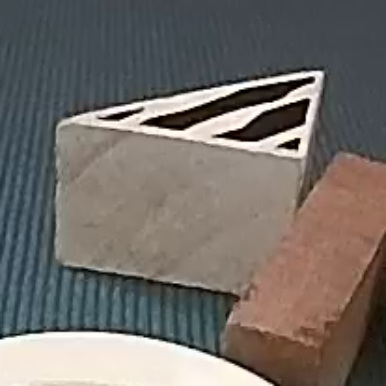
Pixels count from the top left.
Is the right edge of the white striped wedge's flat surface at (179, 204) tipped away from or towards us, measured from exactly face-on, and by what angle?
15° towards.
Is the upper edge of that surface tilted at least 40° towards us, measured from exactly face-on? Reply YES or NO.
NO
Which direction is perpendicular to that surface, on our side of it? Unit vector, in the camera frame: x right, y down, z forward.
(-0.23, 0.43, -0.87)
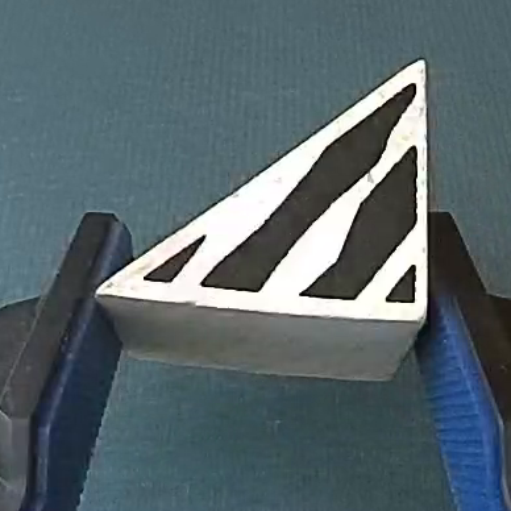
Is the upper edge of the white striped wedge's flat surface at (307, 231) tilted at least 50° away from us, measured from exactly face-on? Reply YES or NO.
NO
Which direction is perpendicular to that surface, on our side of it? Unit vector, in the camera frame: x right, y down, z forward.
(-0.02, -0.44, -0.90)
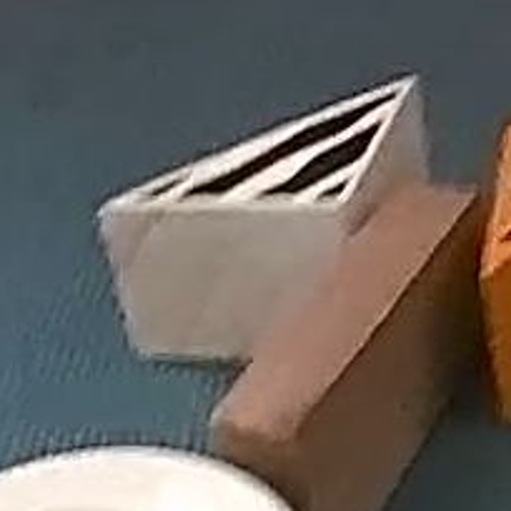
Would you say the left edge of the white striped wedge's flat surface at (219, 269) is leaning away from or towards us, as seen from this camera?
Away.
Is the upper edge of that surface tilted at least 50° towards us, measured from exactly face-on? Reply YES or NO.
NO
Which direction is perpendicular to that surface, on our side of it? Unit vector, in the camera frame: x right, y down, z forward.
(-0.36, 0.55, -0.75)
